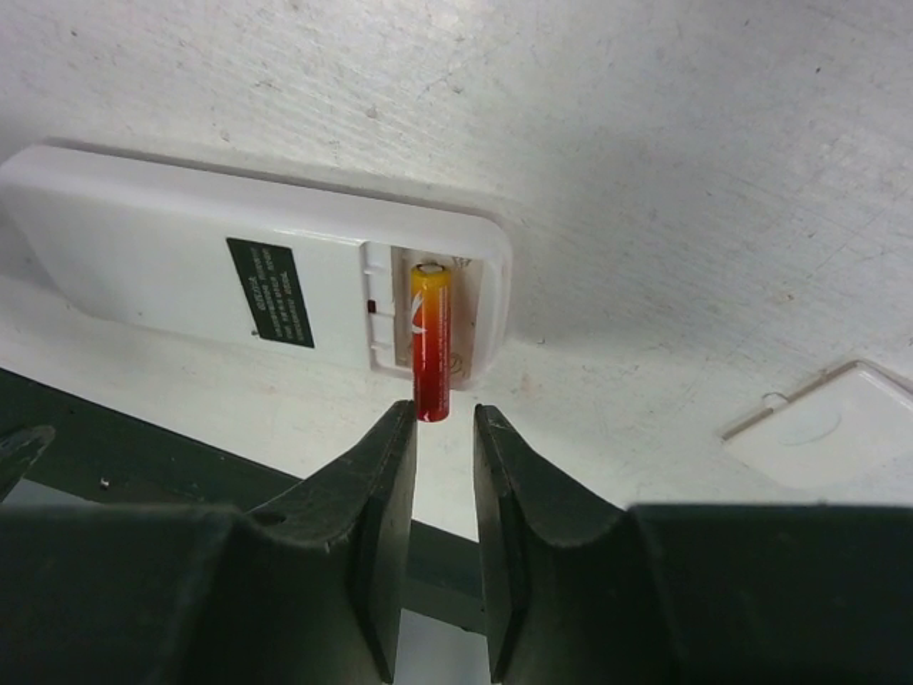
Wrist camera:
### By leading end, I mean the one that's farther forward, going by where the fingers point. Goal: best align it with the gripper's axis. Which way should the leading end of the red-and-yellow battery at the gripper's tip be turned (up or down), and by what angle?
Turn it 74 degrees down

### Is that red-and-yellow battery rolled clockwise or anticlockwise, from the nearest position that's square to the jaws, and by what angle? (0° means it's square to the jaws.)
1 degree clockwise

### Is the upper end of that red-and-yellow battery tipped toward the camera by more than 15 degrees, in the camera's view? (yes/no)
Yes

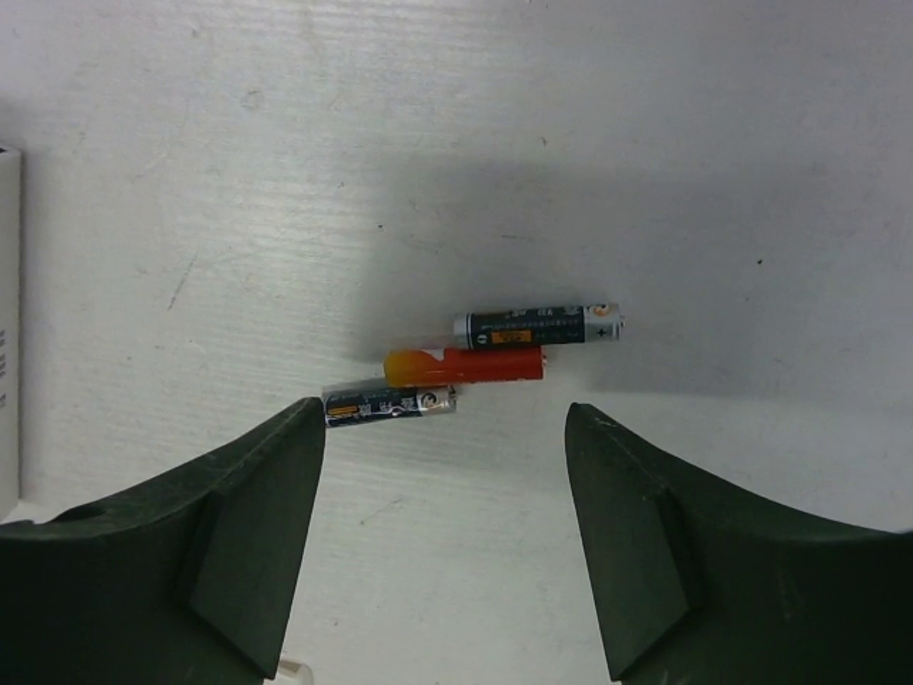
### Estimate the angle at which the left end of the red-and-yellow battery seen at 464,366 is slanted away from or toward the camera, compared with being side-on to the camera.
10 degrees away

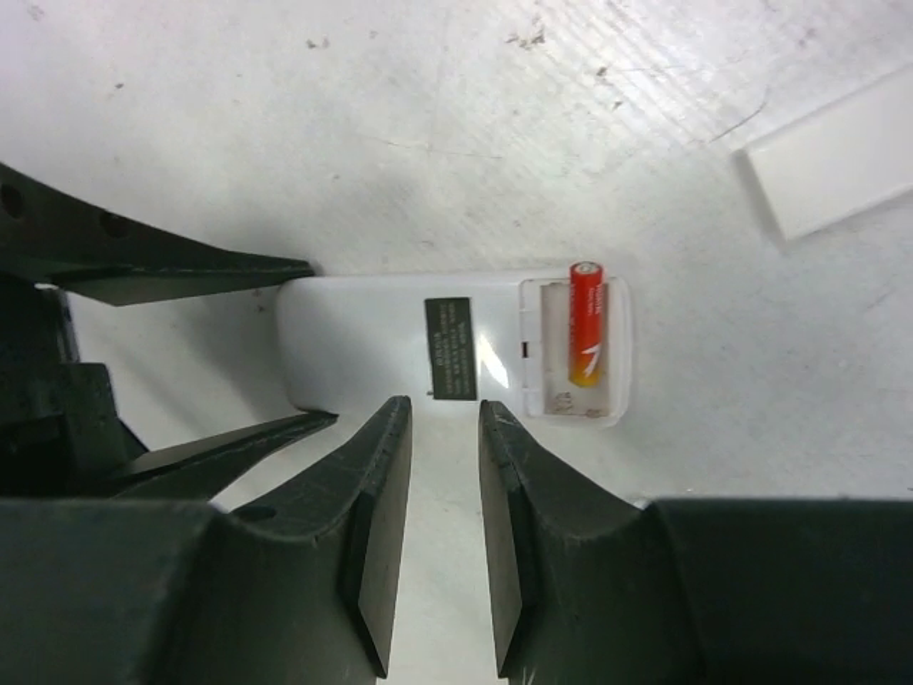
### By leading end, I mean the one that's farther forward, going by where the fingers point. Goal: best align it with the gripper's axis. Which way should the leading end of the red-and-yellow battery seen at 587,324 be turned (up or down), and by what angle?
Turn it 65 degrees down

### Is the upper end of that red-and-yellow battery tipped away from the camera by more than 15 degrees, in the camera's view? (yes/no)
No

